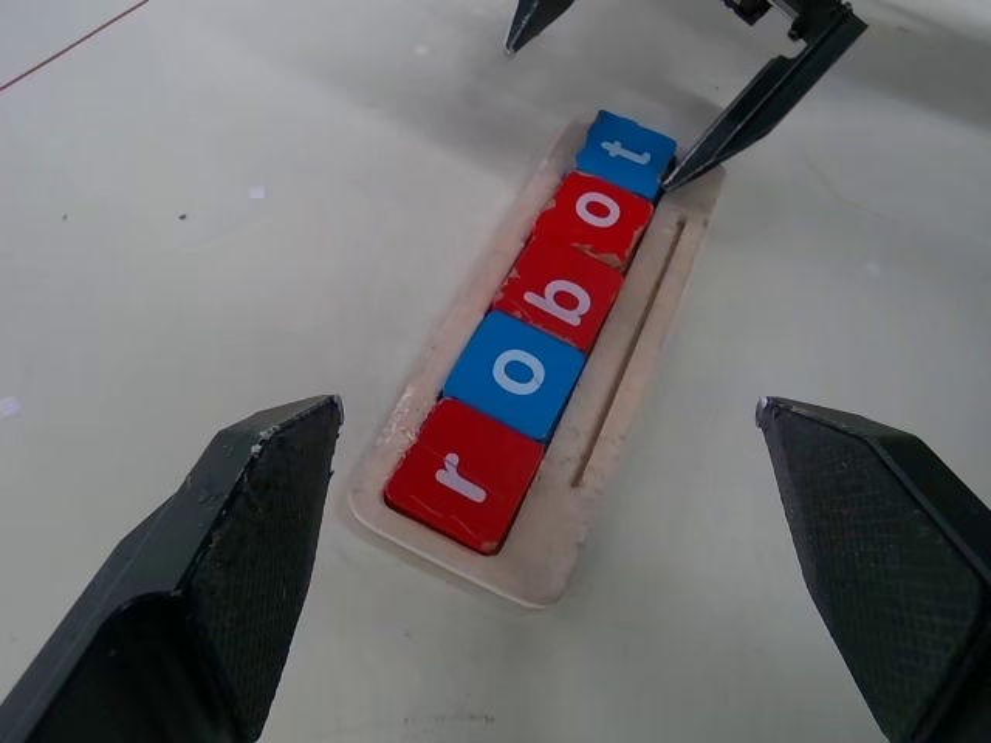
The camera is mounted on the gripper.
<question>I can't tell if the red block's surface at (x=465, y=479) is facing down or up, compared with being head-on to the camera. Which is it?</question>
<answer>up</answer>
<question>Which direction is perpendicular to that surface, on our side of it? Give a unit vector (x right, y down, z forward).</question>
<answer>x=0.10, y=-0.42, z=-0.90</answer>
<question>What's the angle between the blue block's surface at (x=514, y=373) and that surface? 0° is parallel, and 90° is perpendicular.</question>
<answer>2 degrees</answer>
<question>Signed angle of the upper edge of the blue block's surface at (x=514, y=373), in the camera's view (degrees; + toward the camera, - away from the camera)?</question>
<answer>-27</answer>
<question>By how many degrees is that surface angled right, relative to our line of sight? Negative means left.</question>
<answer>9</answer>
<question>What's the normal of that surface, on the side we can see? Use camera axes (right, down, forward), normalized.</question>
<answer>x=0.12, y=-0.46, z=-0.88</answer>
